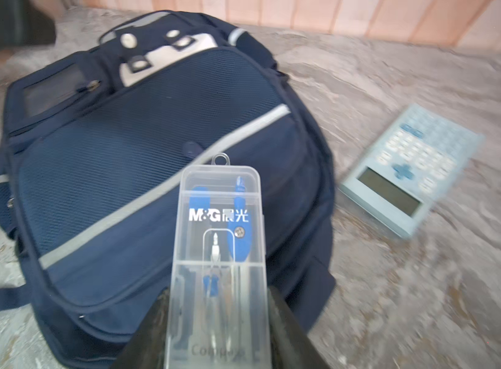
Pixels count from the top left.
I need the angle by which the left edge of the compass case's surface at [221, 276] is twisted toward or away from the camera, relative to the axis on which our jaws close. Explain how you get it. Normal (right, down, forward): (0.15, -0.42, -0.89)
Line between the fingertips: (0.99, 0.00, 0.17)
Result: 0°.
